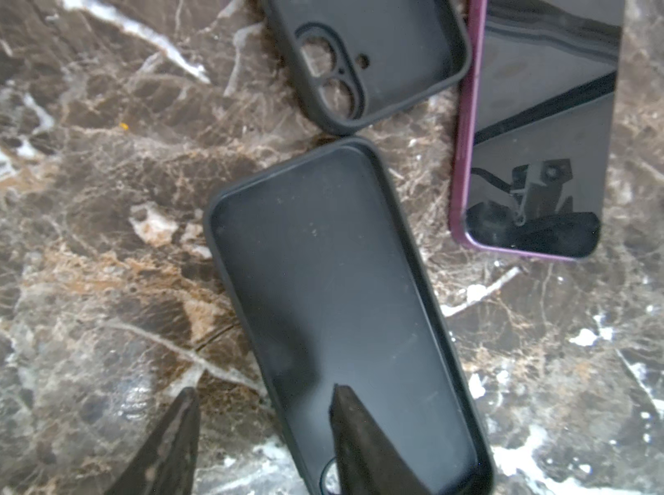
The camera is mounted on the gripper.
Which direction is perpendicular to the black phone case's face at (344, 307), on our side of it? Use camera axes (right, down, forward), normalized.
[0.38, 0.00, -0.93]
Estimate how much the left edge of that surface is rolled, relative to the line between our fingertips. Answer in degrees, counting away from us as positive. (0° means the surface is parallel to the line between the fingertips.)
-8
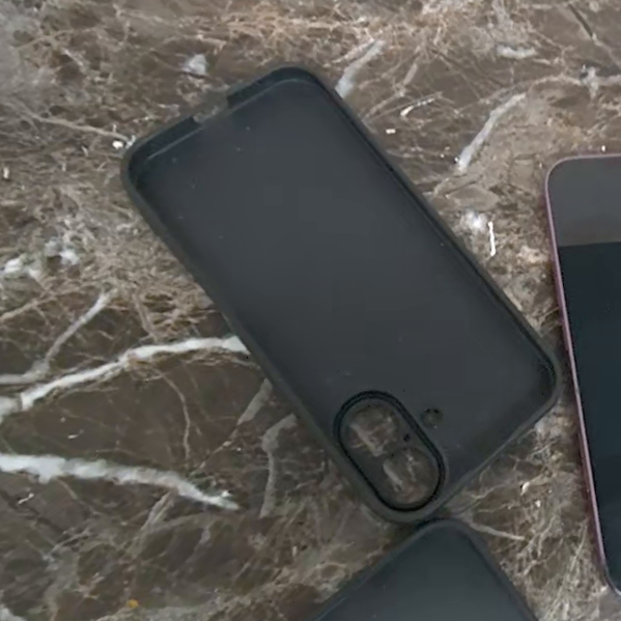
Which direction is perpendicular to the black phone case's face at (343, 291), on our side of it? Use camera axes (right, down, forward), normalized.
[-0.18, -0.32, -0.93]
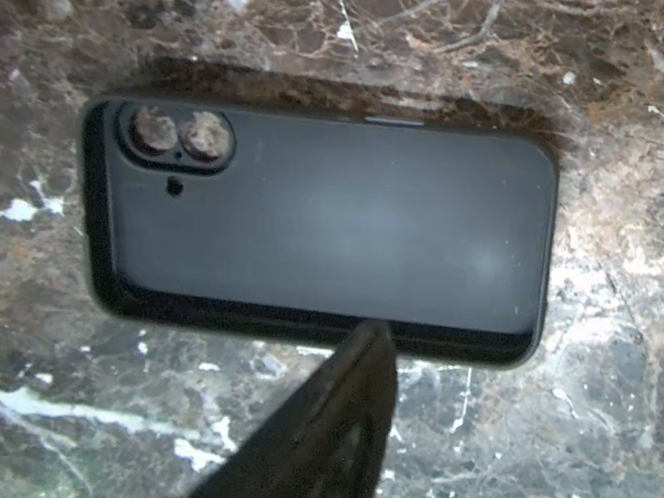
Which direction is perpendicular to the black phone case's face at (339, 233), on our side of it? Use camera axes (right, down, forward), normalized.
[-0.44, 0.42, -0.79]
